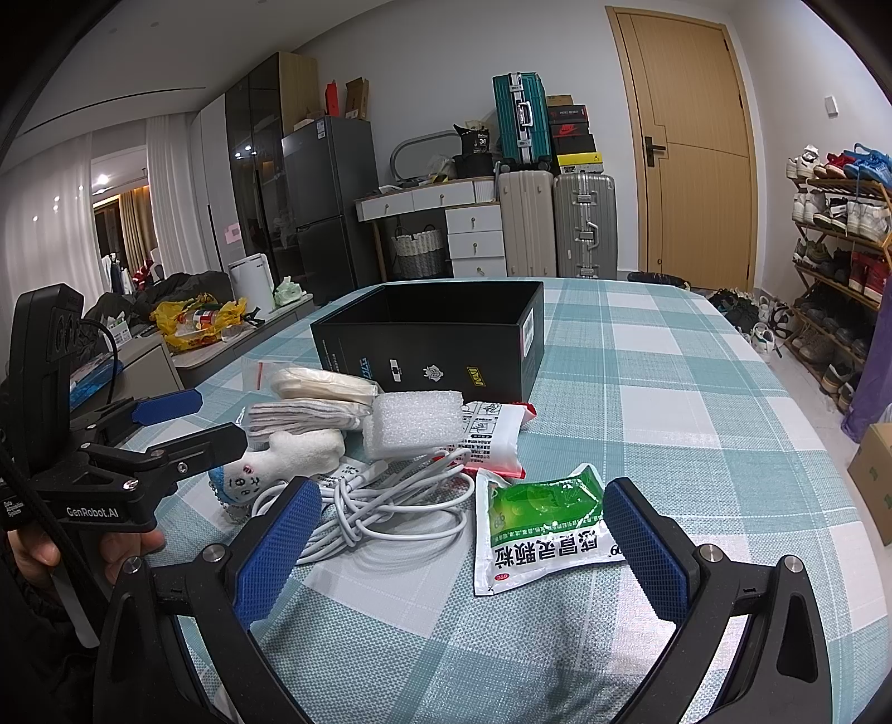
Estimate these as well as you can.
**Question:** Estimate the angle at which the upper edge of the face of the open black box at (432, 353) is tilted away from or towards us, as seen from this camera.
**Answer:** towards by 27 degrees

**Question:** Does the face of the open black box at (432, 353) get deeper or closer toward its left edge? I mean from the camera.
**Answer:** deeper

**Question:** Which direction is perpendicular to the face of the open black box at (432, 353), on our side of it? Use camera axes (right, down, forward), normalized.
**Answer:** (-0.38, 0.44, -0.82)

